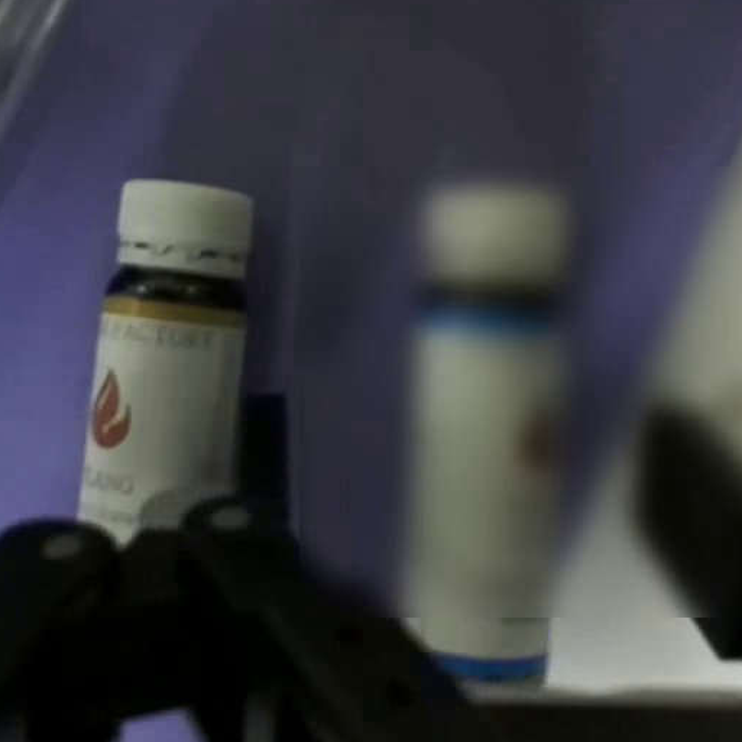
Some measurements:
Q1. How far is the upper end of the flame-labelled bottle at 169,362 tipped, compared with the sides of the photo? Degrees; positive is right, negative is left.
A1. 7

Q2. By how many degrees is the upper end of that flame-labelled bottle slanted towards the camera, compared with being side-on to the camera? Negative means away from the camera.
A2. -5

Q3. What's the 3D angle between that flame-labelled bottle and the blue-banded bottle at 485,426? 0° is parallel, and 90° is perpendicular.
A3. 7 degrees

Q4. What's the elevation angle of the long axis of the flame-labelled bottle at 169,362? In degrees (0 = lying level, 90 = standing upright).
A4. 10 degrees

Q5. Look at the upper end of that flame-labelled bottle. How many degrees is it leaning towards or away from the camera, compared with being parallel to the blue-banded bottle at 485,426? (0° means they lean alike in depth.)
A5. away by 6 degrees

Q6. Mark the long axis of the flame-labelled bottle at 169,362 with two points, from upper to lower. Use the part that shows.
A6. 190,183 and 147,543

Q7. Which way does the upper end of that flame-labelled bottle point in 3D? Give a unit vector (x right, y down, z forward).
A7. [0.10, -0.99, 0.10]

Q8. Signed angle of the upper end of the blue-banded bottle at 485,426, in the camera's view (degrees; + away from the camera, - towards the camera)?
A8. -4

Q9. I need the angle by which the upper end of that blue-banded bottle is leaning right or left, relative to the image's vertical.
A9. right by 3 degrees

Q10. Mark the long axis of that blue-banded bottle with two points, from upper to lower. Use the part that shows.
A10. 496,181 and 473,680

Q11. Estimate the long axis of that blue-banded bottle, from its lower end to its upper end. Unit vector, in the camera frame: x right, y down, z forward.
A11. [0.05, -1.00, -0.02]

